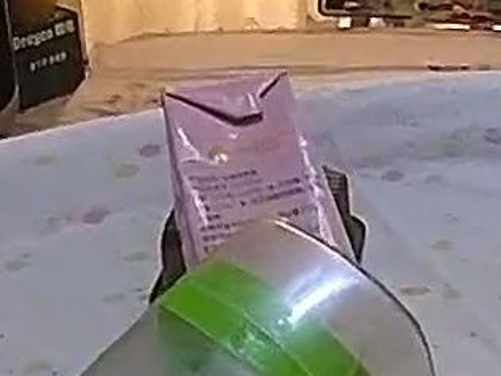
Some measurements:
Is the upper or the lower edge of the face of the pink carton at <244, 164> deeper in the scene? the upper edge
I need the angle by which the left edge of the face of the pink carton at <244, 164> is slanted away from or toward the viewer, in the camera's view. 2 degrees away from the viewer
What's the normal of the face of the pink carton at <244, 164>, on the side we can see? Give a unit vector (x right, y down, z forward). (-0.02, -0.74, -0.68)
